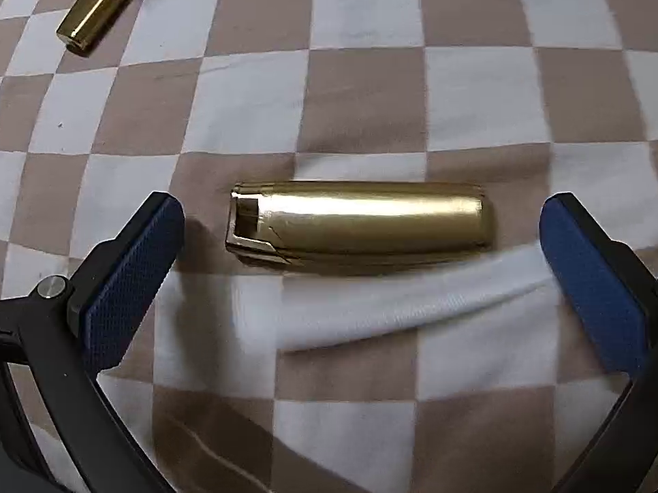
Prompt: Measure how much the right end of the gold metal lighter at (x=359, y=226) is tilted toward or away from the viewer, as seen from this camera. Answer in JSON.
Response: {"direction": "toward", "degrees": 4}

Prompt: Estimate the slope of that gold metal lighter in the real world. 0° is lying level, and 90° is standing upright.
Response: 0 degrees

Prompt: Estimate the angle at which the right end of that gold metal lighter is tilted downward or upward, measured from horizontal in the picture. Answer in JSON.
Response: {"direction": "up", "degrees": 2}

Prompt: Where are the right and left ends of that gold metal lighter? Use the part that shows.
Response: (x=493, y=217) and (x=225, y=225)

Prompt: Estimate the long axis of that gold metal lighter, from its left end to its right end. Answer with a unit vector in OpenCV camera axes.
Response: (0.99, -0.01, -0.13)

